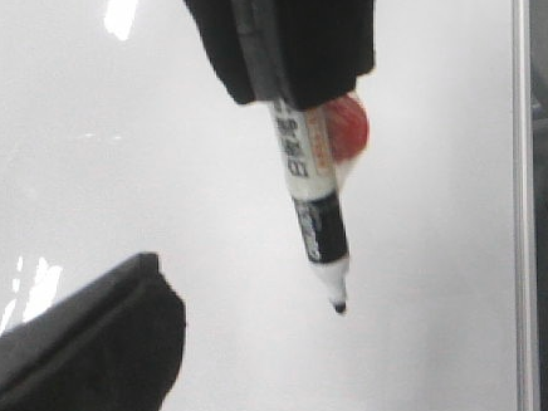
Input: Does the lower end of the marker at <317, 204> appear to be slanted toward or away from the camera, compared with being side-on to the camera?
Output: away
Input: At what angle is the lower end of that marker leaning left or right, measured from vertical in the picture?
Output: 12 deg right
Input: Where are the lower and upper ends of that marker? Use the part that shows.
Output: <340, 314> and <294, 96>
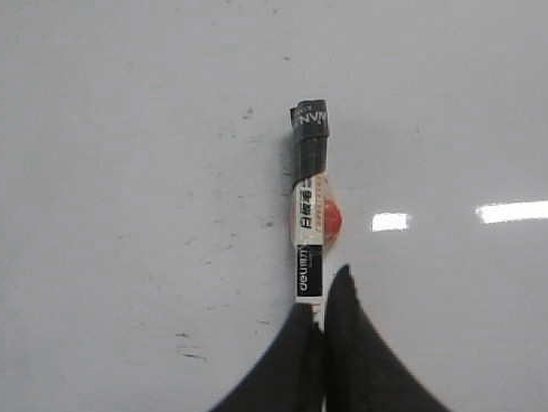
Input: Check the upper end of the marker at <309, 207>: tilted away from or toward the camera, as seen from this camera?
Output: away
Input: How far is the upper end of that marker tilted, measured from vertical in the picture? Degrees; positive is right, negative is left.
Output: 0
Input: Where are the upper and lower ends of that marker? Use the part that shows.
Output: <309, 100> and <308, 314>
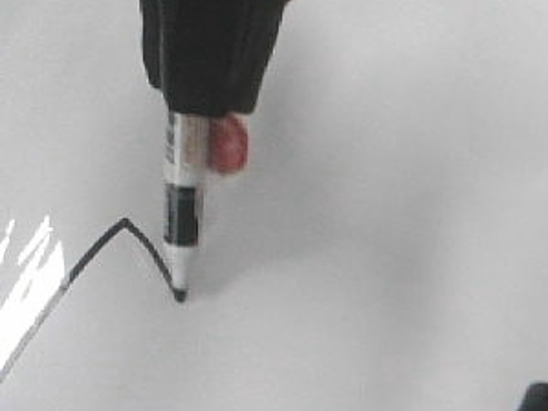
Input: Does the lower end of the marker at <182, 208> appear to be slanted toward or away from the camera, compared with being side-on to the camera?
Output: away
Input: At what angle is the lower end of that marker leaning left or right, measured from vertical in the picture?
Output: 3 deg left
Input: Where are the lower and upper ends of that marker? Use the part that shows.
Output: <177, 301> and <187, 114>
